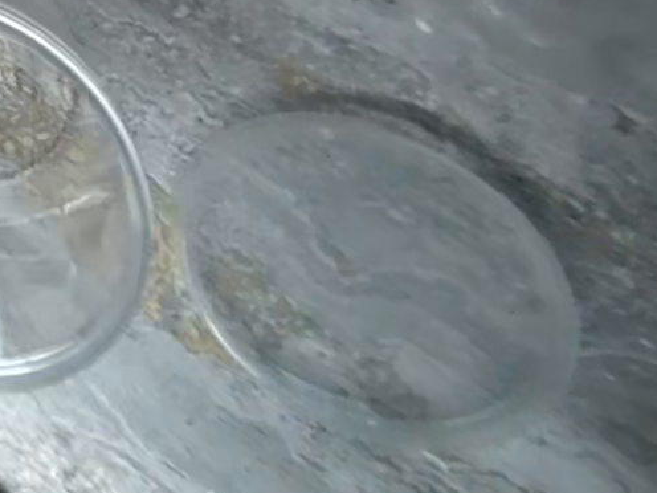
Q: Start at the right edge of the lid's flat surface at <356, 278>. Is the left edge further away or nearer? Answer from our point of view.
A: Nearer
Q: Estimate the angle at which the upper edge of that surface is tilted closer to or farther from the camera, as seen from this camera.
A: Closer by 17 deg
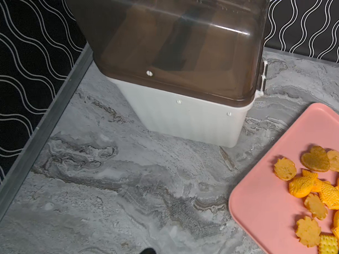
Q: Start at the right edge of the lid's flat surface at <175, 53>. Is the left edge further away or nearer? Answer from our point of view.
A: Further away
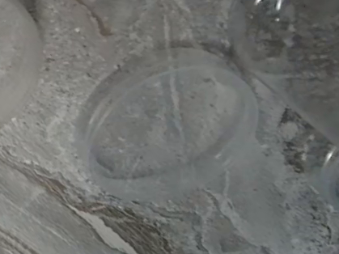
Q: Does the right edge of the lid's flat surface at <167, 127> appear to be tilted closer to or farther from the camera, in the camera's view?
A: Farther
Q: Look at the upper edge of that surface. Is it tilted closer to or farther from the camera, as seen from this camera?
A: Closer
